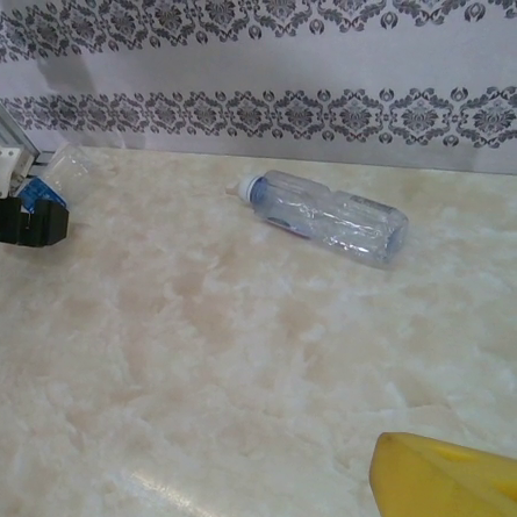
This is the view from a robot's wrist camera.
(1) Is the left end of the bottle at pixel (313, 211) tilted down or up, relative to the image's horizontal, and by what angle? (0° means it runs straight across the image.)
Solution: 21 degrees up
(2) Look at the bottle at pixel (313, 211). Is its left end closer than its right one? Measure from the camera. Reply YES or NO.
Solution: NO
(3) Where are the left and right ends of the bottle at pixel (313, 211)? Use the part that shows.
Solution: (232, 181) and (401, 245)
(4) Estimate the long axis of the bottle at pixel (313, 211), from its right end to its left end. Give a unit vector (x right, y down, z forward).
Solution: (-0.82, -0.40, 0.41)
